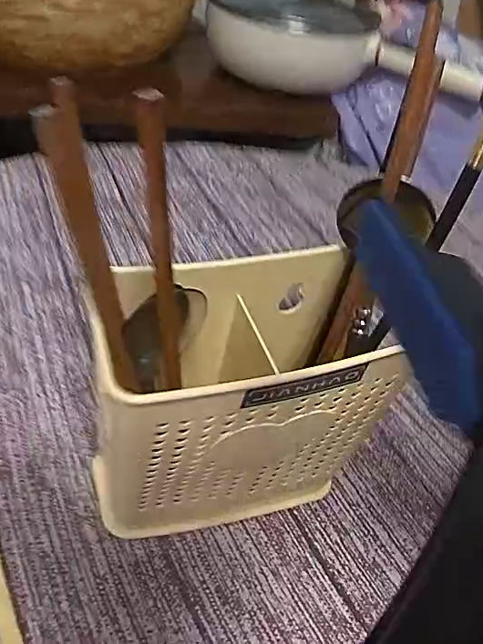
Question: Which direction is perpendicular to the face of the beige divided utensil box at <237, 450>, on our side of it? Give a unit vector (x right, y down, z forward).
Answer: (0.31, 0.75, -0.58)

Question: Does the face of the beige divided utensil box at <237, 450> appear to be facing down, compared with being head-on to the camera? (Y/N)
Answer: Y

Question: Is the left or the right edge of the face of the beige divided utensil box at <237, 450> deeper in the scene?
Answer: right

